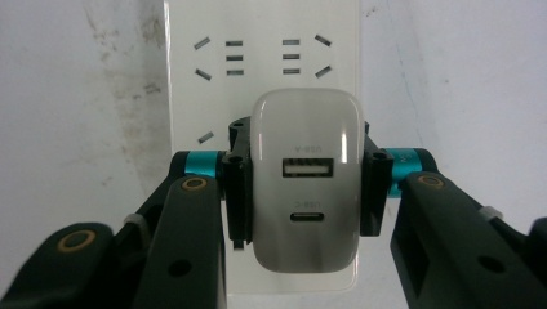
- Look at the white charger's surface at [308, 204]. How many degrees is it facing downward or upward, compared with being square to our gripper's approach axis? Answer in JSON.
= {"direction": "up", "degrees": 8}
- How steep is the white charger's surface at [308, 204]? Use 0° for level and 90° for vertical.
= 4°.
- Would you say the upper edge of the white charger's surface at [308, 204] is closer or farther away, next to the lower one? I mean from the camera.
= Closer.
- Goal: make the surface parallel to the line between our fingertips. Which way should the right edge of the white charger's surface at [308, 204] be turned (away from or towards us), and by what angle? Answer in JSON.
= {"turn": "away", "degrees": 2}
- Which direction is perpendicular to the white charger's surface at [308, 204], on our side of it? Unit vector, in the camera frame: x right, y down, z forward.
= [-0.02, 0.17, -0.99]
